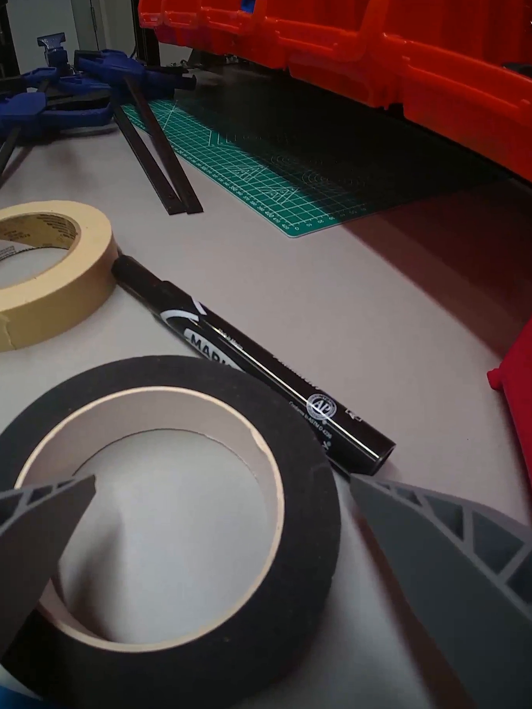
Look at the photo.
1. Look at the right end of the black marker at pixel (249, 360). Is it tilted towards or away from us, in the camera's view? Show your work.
Ends: right (386, 459); left (113, 263)
Axis, left to right (right, down, forward): x=0.74, y=0.51, z=-0.44
Result: towards
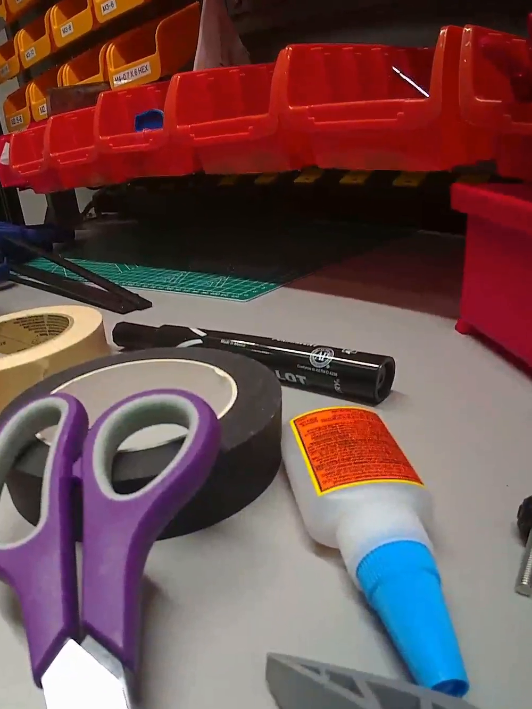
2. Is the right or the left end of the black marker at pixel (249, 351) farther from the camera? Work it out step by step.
Ends: left (114, 322); right (392, 386)
Axis, right to left (right, down, forward): x=-0.83, y=-0.21, z=0.52
Result: left
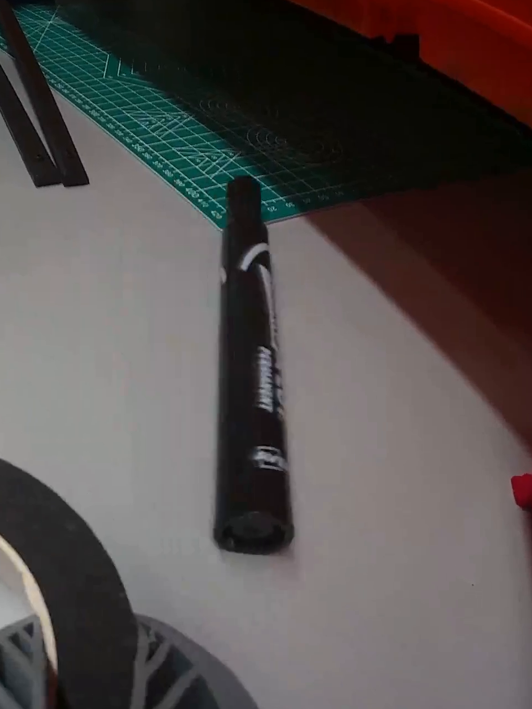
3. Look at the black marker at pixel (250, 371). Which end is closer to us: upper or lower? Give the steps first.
Ends: lower (251, 552); upper (243, 176)
Axis, upper to lower (right, down, forward): x=0.04, y=0.65, z=-0.76
Result: lower
